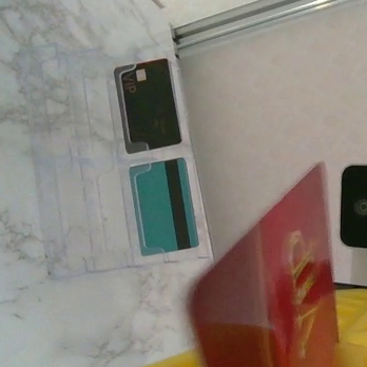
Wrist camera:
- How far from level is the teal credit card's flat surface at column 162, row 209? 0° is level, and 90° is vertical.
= 83°
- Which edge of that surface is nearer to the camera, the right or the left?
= the right edge
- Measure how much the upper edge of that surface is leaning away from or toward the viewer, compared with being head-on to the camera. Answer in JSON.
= {"direction": "away", "degrees": 7}
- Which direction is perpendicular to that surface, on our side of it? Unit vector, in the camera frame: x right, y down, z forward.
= [-0.32, -0.17, -0.93]
